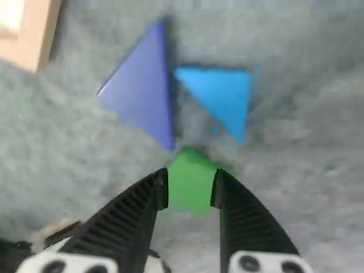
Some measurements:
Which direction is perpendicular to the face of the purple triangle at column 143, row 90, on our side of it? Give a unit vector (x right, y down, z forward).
(-0.09, 0.47, -0.88)
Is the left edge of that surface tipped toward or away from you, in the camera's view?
away
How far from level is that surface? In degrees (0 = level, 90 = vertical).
2°
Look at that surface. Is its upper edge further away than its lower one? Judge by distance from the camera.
nope
